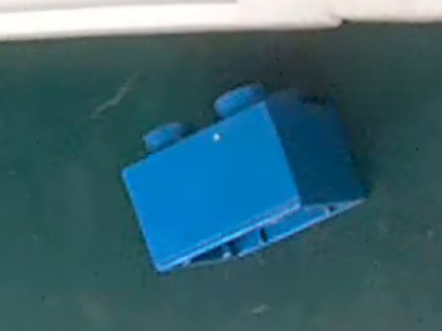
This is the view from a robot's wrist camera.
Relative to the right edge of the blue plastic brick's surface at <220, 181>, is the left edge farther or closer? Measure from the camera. Farther
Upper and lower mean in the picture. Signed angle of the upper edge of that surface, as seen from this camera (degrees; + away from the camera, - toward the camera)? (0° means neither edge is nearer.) -2
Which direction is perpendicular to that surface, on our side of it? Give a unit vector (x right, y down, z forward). (-0.40, 0.02, -0.92)
